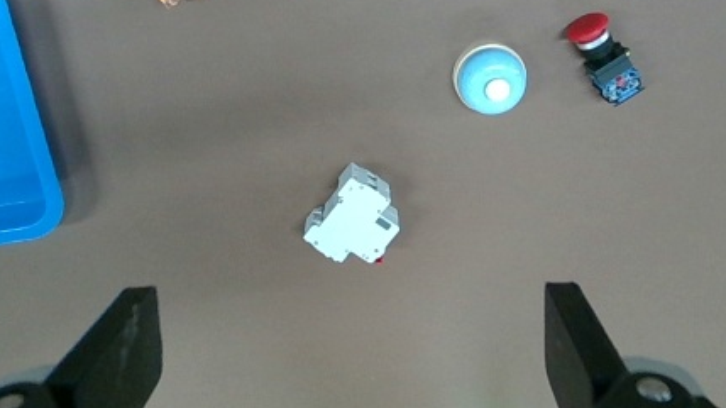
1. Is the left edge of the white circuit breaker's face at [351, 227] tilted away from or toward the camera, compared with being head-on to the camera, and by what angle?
Away by 1 deg
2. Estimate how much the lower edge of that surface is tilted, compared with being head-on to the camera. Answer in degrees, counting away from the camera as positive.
30
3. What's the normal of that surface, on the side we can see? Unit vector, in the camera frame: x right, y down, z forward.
[-0.01, 0.47, -0.88]
